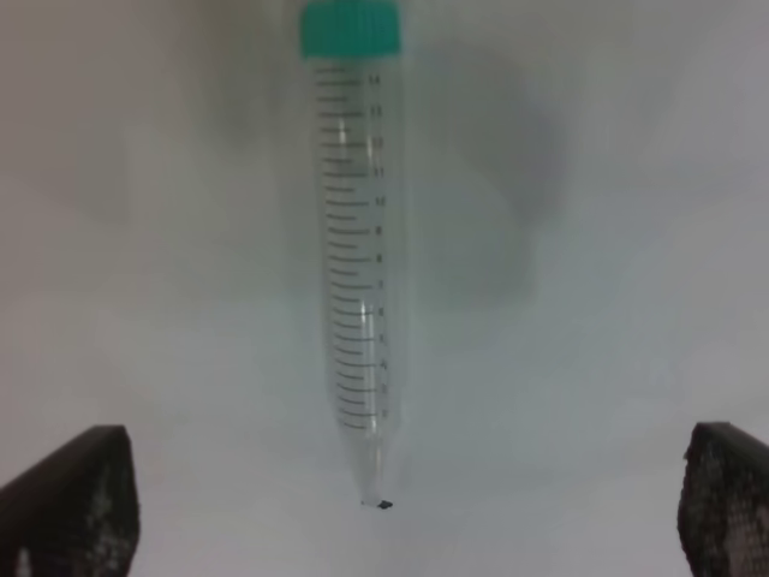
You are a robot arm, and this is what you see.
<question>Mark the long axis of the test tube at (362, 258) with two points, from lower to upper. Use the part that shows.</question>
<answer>(367, 508) and (357, 0)</answer>
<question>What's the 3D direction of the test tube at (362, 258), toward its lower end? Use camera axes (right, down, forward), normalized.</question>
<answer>(0.01, 0.97, 0.25)</answer>
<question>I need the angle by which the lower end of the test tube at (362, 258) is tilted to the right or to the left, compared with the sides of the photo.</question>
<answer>1° to the right</answer>
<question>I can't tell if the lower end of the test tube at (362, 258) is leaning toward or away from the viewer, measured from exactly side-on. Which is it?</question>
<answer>Away from the viewer</answer>
